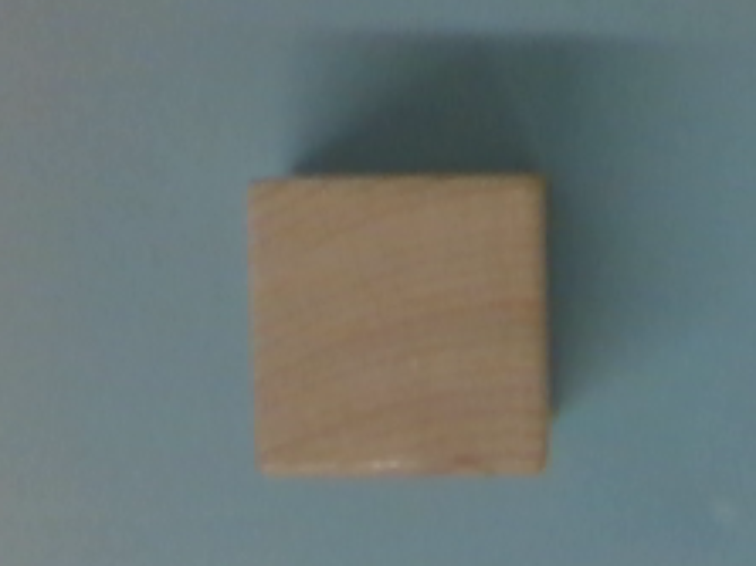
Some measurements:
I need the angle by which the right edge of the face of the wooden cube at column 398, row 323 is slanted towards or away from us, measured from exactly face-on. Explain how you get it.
Normal (right, down, forward): (-0.10, 0.08, -0.99)
Result: towards by 5°
